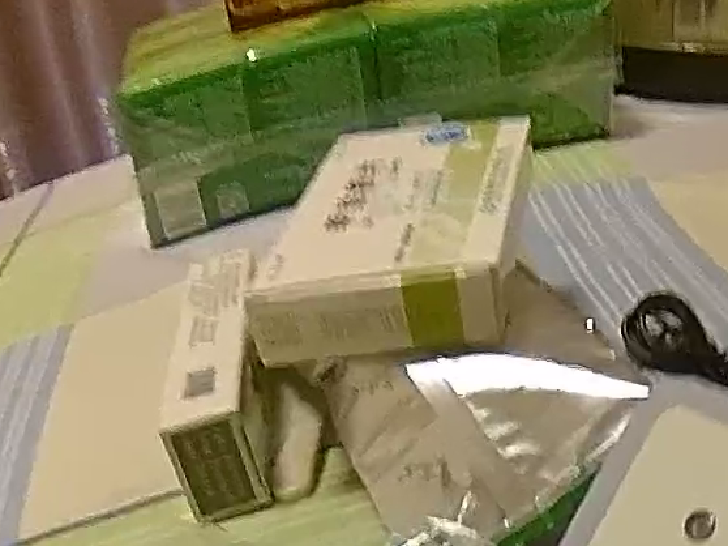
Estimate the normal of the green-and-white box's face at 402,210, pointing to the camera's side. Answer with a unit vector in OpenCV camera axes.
x=-0.20, y=-0.87, z=-0.46

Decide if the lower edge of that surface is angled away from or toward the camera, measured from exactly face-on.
Toward

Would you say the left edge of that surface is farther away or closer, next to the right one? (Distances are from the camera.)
Farther away

